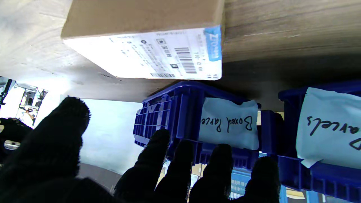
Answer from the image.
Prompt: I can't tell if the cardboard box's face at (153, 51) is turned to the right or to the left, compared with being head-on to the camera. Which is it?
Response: left

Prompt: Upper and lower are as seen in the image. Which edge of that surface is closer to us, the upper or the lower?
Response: upper

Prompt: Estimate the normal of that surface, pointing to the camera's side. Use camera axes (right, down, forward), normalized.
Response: (-0.15, 0.95, -0.27)

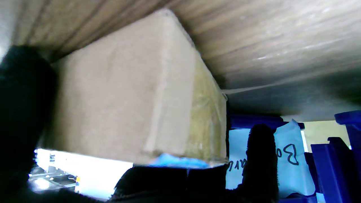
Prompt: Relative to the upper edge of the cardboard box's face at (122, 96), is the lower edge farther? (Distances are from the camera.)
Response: no

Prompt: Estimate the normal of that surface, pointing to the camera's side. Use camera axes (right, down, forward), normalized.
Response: (-0.44, -0.15, -0.88)

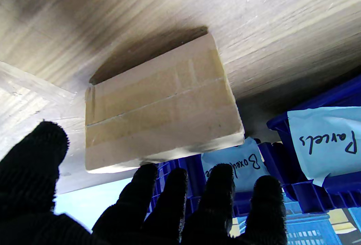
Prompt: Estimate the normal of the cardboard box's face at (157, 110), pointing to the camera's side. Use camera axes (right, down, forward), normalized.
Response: (-0.31, -0.27, -0.91)

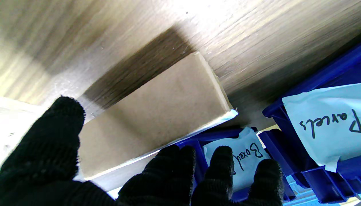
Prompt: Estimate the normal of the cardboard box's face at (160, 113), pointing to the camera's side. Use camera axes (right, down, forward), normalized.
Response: (-0.35, 0.02, -0.94)

